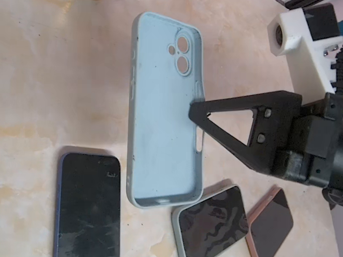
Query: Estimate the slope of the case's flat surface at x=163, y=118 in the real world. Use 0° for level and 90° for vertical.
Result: 13 degrees.
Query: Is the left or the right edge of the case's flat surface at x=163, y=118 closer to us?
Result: Left.
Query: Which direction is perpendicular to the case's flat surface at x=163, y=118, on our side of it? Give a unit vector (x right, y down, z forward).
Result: (0.63, -0.01, -0.77)
